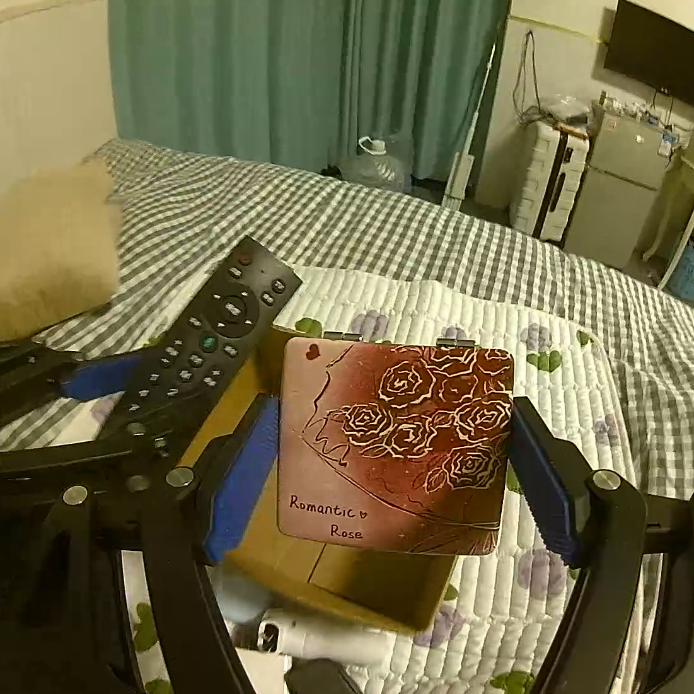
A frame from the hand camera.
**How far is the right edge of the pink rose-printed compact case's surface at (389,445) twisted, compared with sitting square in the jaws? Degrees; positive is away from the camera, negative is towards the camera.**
-4

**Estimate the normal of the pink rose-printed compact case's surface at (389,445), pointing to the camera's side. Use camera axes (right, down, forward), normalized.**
[-0.18, -0.12, -0.98]

